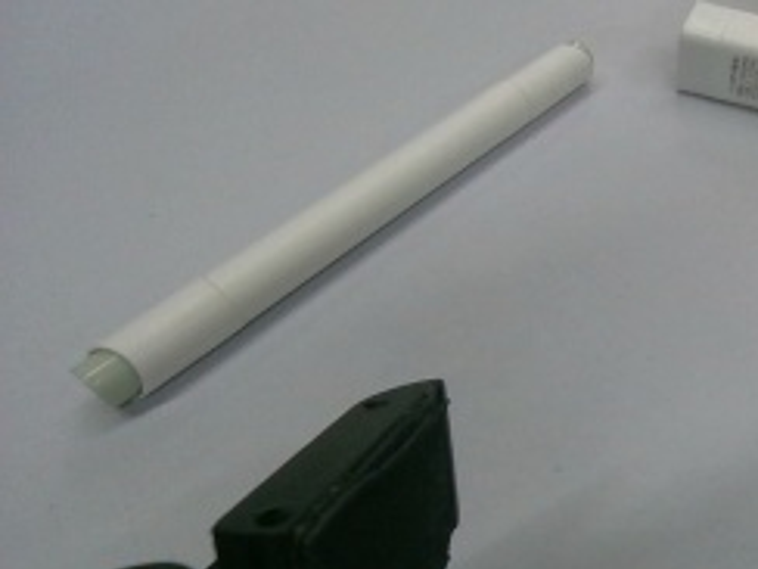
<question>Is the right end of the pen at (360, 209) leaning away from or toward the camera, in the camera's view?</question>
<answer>Away from the camera</answer>
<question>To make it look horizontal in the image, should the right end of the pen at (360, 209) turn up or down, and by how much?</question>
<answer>Turn it 34° down</answer>
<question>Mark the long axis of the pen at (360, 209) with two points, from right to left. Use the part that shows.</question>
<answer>(588, 56) and (92, 390)</answer>
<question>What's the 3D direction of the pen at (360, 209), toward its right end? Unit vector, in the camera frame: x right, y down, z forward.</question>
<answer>x=0.74, y=-0.60, z=0.29</answer>
